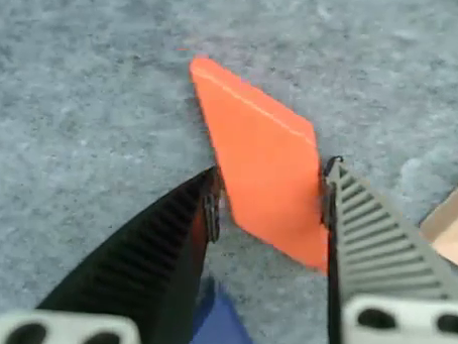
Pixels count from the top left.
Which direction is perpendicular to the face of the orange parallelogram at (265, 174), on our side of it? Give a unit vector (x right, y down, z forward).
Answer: x=-0.12, y=0.61, z=-0.78
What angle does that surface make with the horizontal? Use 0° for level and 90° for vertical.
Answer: 6°
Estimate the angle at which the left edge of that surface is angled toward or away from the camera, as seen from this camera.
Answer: Away by 4°
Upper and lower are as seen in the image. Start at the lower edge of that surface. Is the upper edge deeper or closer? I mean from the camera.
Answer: Closer
